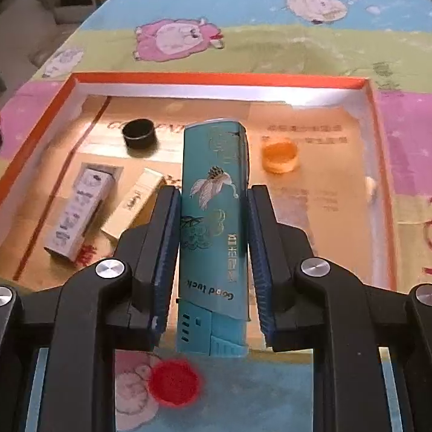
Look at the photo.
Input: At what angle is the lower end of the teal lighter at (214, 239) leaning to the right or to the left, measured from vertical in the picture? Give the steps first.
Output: Ends: lower (213, 356); upper (215, 119)
Result: 0°
